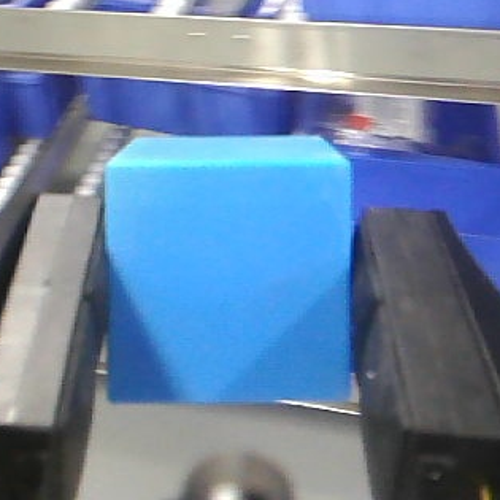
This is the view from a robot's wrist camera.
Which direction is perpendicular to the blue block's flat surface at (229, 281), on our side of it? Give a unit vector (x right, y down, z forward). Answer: (0.06, 0.39, -0.92)
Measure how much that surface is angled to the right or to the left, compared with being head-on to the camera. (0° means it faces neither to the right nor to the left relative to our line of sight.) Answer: right by 2 deg
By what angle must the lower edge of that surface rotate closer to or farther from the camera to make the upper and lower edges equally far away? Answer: turn it closer to the camera by 25 deg
